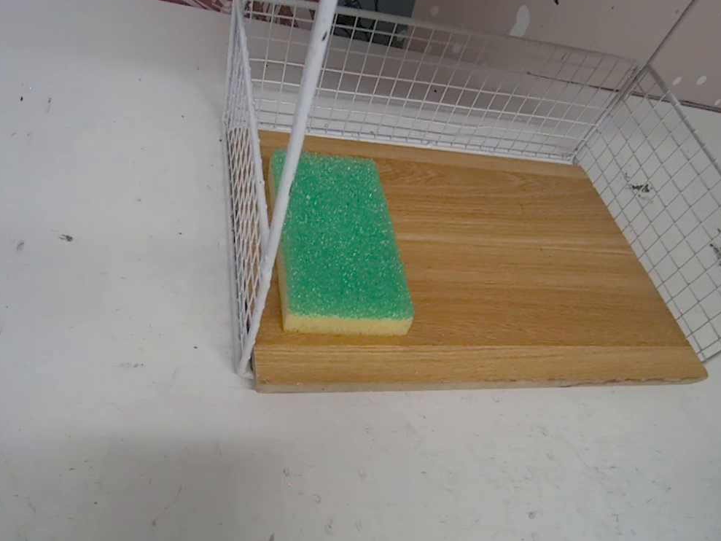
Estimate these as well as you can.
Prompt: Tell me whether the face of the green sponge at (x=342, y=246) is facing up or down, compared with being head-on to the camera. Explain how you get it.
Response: Normal (right, down, forward): (0.30, -0.66, -0.69)
Result: up

